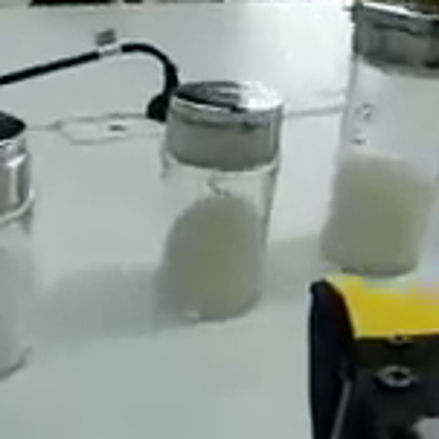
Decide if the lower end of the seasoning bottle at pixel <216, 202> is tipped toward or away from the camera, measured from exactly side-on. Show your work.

Ends: lower <200, 319>; upper <228, 83>
Axis, upper to lower (right, down, forward): [-0.10, 0.89, 0.44]
Result: Away from the camera

